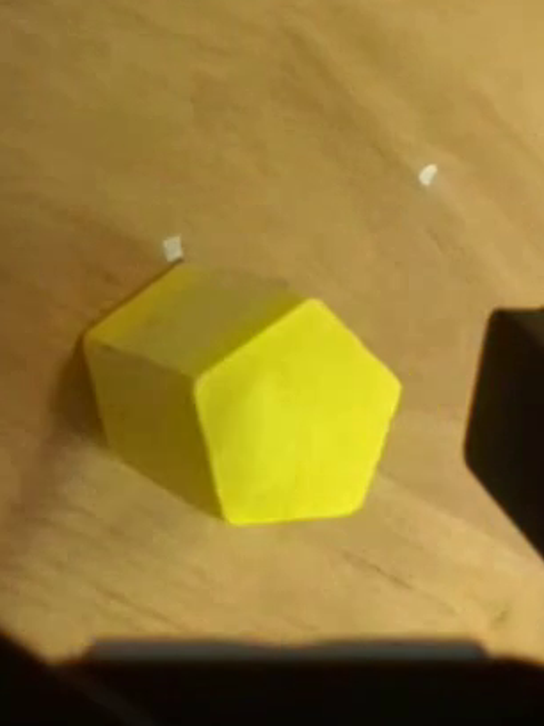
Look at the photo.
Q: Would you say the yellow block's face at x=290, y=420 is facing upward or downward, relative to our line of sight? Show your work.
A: Normal (right, down, forward): [0.55, 0.17, -0.81]
Result: Downward
